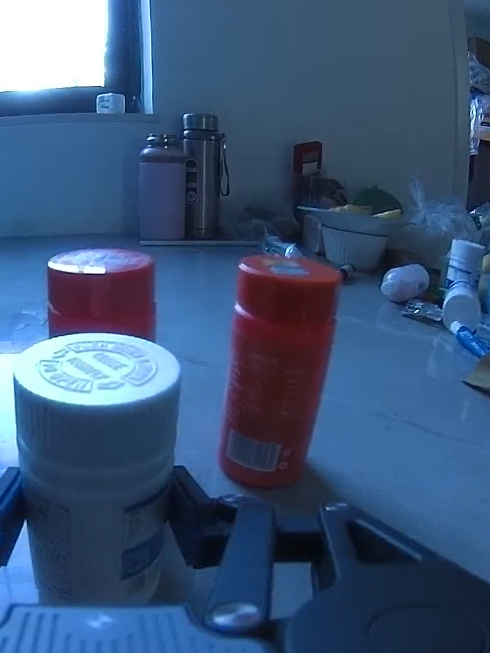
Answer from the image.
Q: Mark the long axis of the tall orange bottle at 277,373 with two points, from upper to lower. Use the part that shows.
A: 291,257 and 255,487
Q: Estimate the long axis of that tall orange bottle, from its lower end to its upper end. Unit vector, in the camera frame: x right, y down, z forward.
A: (0.11, -0.95, -0.30)
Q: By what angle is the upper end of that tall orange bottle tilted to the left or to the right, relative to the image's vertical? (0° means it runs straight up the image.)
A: To the right by 9°.
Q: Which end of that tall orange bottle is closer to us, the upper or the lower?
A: The upper end.
